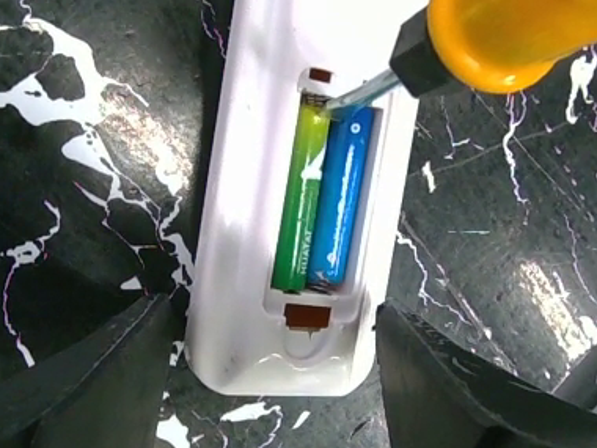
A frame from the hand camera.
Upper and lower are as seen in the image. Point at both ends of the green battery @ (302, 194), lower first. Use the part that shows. (287, 292) and (317, 94)
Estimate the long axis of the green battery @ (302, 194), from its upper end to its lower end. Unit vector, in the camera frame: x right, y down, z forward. (-0.15, 0.98, 0.13)
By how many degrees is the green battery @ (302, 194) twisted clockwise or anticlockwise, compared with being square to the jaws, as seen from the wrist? 10 deg clockwise
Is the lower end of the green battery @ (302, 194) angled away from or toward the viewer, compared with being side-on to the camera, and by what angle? 5 deg away from the viewer
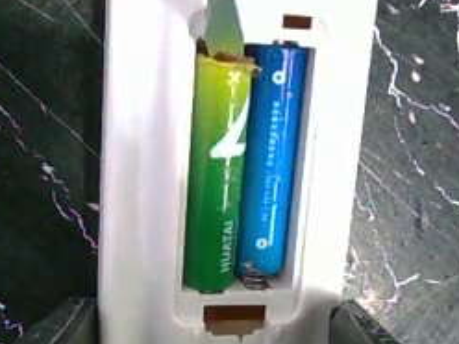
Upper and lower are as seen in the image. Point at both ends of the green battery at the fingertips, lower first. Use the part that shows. (205, 293) and (224, 54)
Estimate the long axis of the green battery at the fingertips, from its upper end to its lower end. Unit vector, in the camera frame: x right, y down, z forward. (-0.09, 0.98, 0.20)
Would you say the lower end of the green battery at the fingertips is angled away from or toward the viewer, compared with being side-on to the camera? away from the viewer
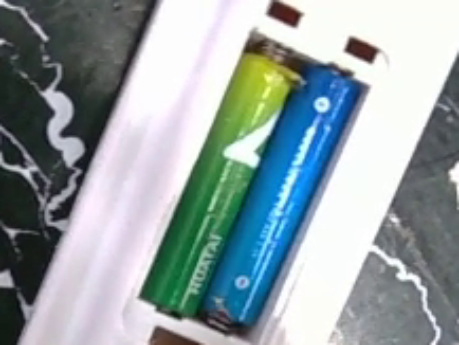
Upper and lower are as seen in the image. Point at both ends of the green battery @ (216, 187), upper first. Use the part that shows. (268, 56) and (165, 311)
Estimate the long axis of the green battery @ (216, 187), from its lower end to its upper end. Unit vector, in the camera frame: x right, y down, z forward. (0.37, -0.93, 0.05)
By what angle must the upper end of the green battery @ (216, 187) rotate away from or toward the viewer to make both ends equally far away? turn it 2 deg toward the viewer
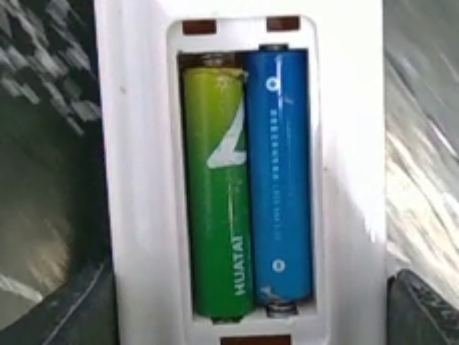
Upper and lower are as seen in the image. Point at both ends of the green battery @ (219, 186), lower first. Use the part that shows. (225, 318) and (213, 55)
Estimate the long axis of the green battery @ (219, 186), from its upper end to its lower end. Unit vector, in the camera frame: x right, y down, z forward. (0.04, 0.99, 0.14)
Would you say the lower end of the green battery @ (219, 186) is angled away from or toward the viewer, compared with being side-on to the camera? away from the viewer
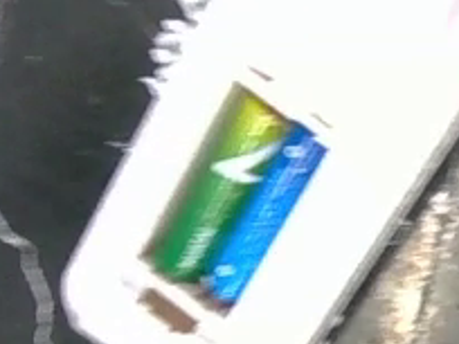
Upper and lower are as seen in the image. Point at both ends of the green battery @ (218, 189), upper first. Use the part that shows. (268, 104) and (167, 277)
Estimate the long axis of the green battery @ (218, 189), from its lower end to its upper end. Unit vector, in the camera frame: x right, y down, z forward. (0.41, -0.76, -0.50)
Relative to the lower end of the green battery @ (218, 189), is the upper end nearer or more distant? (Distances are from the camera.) nearer
